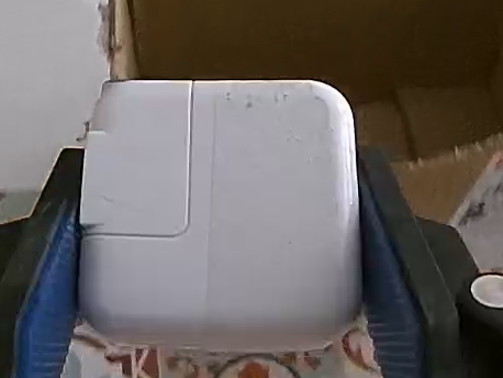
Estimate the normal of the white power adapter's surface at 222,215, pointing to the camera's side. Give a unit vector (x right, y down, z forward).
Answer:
x=0.02, y=-0.23, z=-0.97
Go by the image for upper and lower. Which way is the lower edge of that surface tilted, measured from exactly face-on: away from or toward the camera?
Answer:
toward
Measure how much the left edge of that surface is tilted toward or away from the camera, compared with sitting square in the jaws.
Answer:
2 deg away
